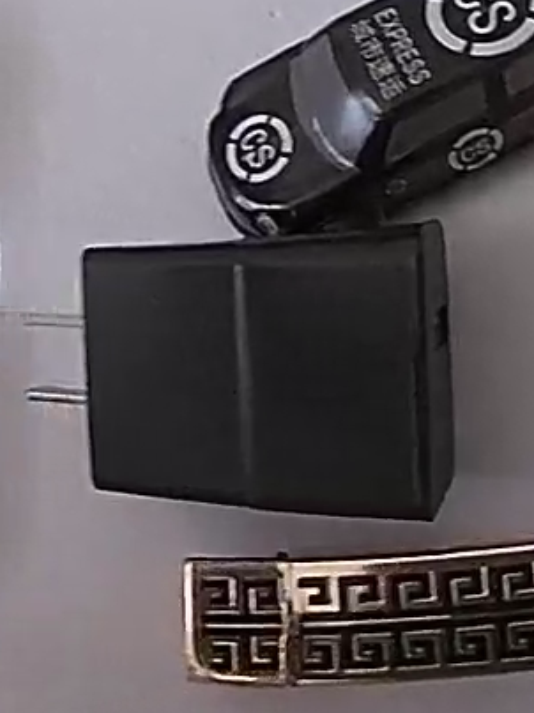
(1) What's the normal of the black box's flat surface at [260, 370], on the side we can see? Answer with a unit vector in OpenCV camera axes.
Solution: x=-0.31, y=-0.15, z=-0.94
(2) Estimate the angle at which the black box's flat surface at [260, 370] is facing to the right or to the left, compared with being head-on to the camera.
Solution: to the left by 18°
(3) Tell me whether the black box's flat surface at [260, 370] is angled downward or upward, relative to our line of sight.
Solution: upward
